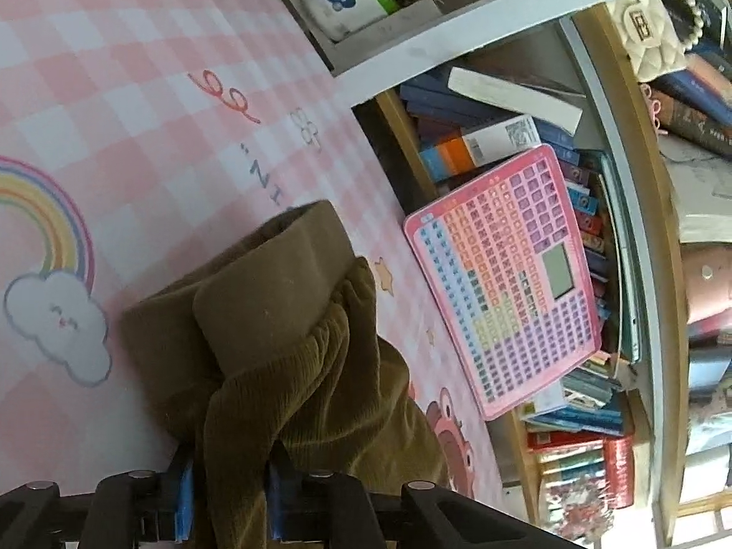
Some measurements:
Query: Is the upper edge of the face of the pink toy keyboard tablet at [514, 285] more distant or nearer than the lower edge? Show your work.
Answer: Normal (right, down, forward): x=0.23, y=0.31, z=-0.92
Result: Nearer
